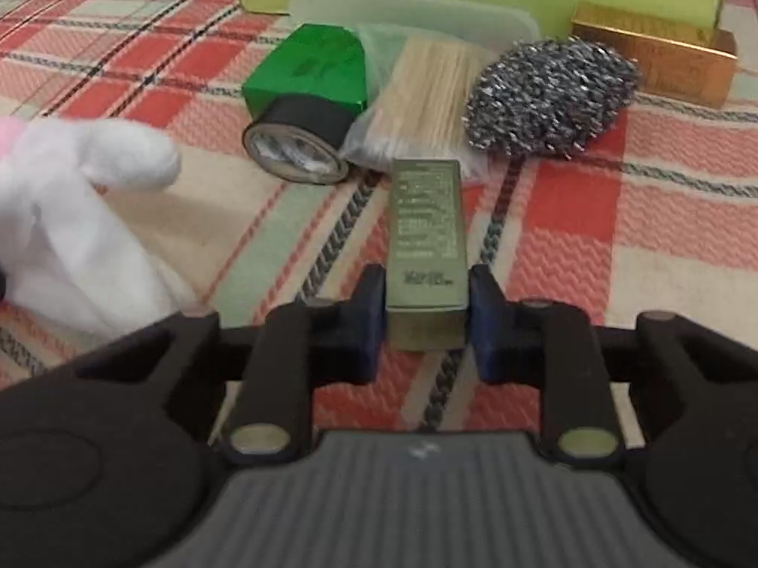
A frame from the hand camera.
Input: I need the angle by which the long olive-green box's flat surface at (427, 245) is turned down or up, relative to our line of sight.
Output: 41 degrees up
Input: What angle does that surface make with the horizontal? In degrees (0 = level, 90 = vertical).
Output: 2 degrees
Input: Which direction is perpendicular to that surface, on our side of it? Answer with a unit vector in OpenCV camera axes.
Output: (-0.11, -0.61, -0.79)
